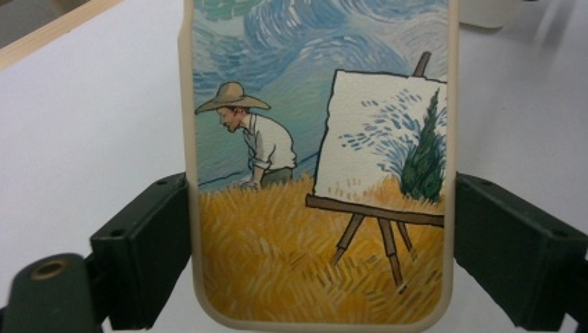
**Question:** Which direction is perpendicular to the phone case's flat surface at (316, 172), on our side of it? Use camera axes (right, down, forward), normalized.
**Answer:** x=-0.03, y=0.04, z=-1.00

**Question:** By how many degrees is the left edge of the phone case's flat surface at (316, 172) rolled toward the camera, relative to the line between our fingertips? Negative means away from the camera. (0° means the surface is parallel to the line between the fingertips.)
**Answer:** -2

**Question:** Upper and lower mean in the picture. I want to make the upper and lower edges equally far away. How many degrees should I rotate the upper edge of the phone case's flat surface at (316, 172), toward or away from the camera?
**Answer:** turn it 3° away from the camera

